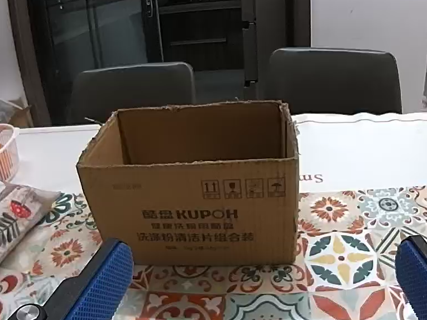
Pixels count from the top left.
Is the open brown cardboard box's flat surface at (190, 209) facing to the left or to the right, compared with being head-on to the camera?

Left.

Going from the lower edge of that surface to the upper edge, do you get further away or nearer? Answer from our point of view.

Nearer.

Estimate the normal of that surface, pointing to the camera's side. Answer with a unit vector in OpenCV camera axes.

x=-0.09, y=0.53, z=-0.84

